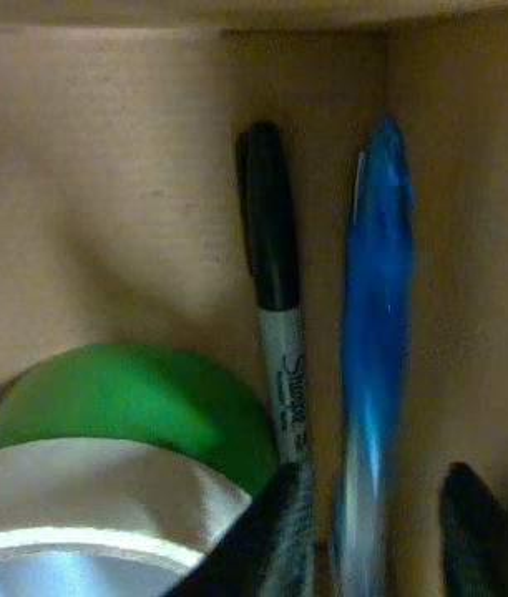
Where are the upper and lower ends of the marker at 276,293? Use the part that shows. 257,122 and 296,461
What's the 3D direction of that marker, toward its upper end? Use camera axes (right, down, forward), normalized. x=-0.12, y=-0.91, z=-0.39
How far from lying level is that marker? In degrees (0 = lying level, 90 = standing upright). 2 degrees
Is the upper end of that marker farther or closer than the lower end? closer
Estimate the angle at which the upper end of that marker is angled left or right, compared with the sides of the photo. 7 degrees left
